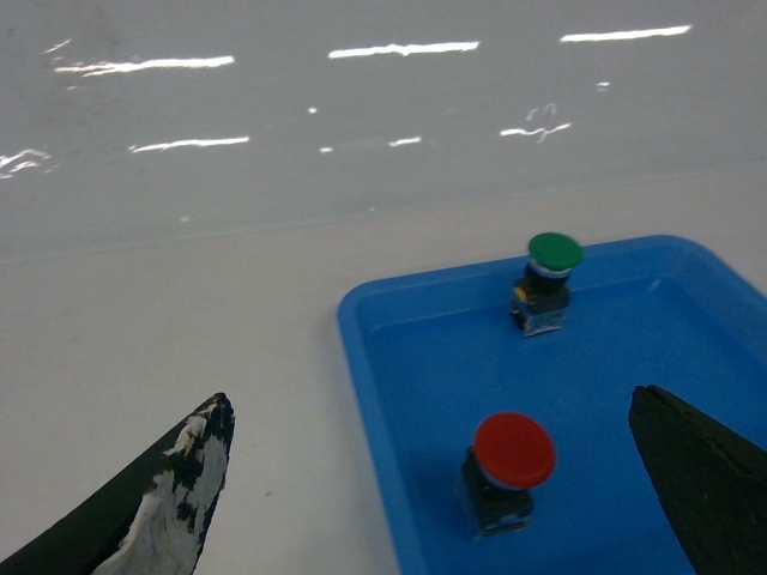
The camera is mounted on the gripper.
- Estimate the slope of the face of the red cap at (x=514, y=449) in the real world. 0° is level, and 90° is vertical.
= 7 degrees
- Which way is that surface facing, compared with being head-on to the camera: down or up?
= Up
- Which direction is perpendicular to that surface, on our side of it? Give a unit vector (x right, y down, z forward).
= x=0.06, y=-0.68, z=-0.73
